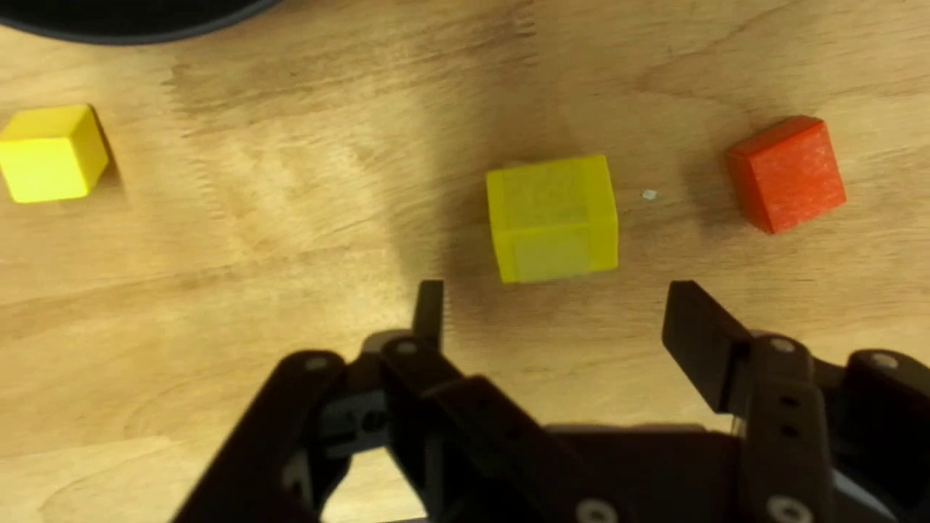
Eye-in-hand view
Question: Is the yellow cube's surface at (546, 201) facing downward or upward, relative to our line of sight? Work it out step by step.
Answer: Normal (right, down, forward): x=-0.14, y=-0.19, z=-0.97
Result: upward

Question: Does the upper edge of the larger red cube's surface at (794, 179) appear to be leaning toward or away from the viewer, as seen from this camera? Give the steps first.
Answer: Normal (right, down, forward): x=-0.01, y=0.35, z=-0.94
Result: toward the viewer

